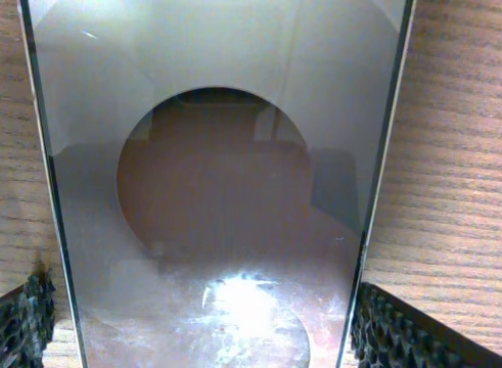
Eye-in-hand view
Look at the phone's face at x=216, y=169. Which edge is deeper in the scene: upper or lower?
The lower edge

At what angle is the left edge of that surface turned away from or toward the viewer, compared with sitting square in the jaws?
2 deg toward the viewer

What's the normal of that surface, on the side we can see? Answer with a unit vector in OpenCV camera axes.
[0.16, 0.34, -0.93]

